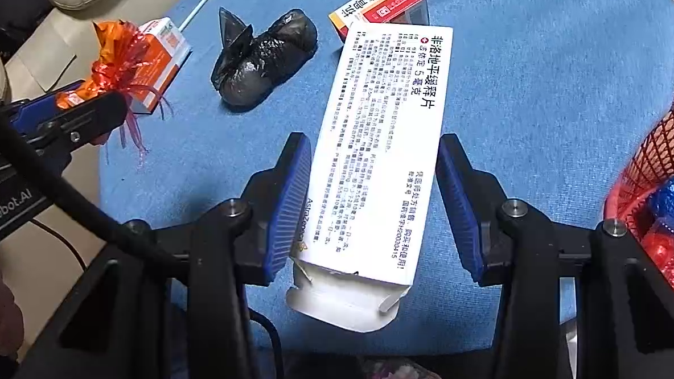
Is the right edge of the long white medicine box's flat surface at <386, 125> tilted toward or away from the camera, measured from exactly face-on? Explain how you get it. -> Normal (right, down, forward): x=-0.30, y=-0.22, z=-0.93
Result: toward the camera
